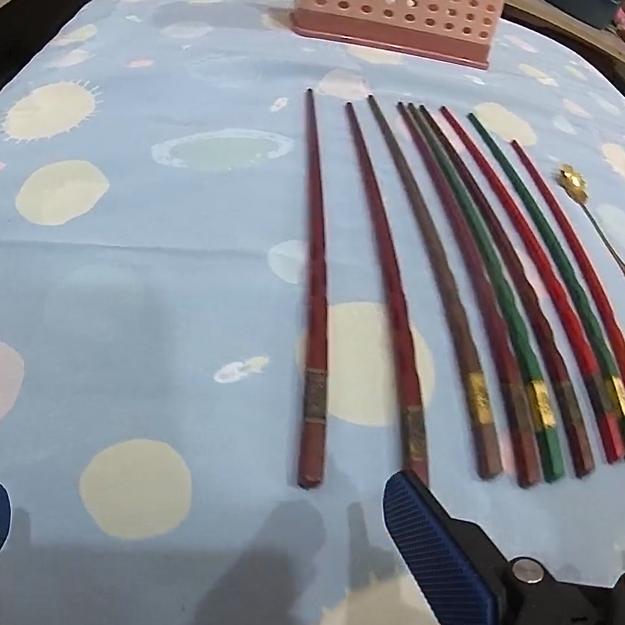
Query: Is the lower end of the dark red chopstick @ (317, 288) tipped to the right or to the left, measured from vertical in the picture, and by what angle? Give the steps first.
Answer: Ends: lower (309, 488); upper (308, 89)
Result: 0 deg.
